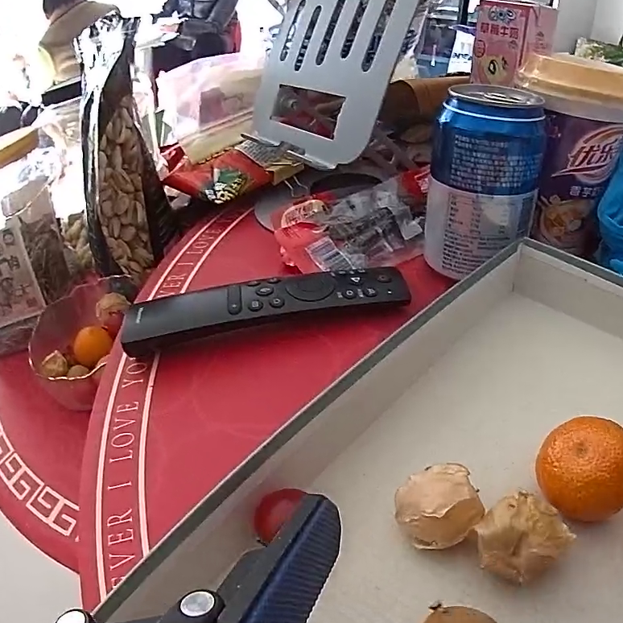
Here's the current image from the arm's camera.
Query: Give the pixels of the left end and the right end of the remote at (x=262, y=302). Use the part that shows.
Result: (x=118, y=331) and (x=409, y=279)
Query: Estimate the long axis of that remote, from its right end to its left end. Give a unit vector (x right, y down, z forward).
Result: x=-0.98, y=0.16, z=-0.10
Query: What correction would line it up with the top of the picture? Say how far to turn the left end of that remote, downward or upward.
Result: turn it 10° up
